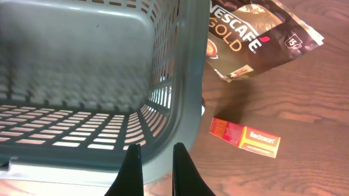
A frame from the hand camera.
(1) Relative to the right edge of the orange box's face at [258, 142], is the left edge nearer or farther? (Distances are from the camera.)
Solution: nearer
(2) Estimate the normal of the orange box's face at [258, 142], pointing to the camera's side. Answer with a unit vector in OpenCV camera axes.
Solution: (0.16, 0.01, -0.99)
